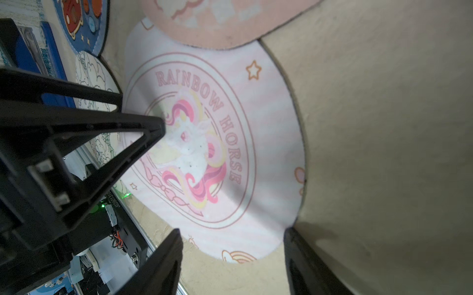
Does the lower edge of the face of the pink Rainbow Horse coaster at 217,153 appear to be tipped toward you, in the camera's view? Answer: nope
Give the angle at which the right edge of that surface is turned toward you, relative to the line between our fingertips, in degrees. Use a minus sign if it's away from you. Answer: 34
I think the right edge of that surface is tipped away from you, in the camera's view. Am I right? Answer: nope
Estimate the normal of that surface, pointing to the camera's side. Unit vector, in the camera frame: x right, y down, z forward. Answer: (-0.55, 0.29, -0.79)
